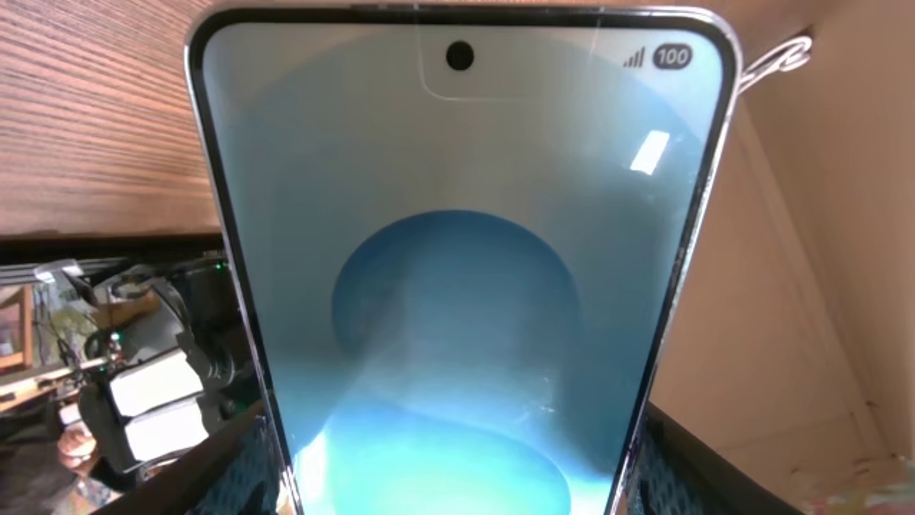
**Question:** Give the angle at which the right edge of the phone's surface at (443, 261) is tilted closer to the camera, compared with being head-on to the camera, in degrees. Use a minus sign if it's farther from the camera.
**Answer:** 3

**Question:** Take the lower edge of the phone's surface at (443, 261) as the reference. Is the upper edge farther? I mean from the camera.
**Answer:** no

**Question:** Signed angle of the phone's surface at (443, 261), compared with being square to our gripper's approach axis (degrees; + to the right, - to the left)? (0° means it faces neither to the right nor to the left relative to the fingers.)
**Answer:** -1

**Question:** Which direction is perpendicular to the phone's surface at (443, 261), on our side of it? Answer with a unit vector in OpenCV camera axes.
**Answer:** x=-0.03, y=0.43, z=-0.90

